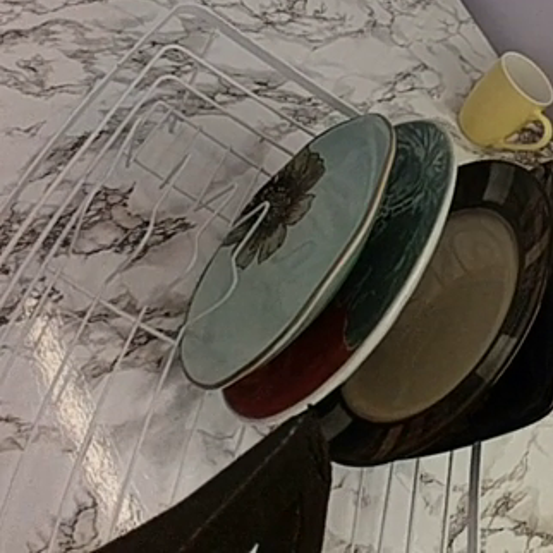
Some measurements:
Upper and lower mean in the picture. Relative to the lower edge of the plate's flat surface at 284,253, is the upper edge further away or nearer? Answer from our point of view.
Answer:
Further away
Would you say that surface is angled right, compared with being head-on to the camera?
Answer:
No
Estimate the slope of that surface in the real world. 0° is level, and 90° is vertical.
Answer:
75 degrees
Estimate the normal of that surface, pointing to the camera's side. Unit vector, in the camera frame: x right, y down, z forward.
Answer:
x=-0.76, y=-0.54, z=-0.36
